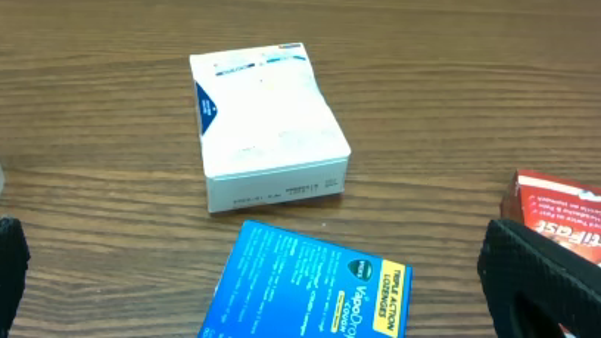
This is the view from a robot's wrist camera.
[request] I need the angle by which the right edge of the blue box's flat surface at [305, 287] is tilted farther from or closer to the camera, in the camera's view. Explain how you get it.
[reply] Normal (right, down, forward): [0.08, -0.67, -0.74]
Result: 6 degrees farther
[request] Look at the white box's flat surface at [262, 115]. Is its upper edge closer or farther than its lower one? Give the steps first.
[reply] Normal (right, down, forward): [0.03, -0.64, -0.77]
Result: farther
